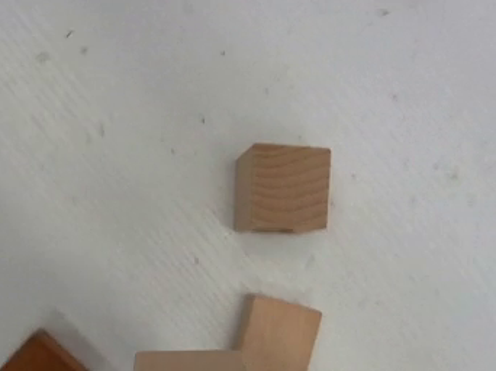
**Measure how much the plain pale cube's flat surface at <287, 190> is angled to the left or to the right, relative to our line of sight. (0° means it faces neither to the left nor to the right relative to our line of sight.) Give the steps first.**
Normal (right, down, forward): (0.25, -0.12, -0.96)
Result: 19° right

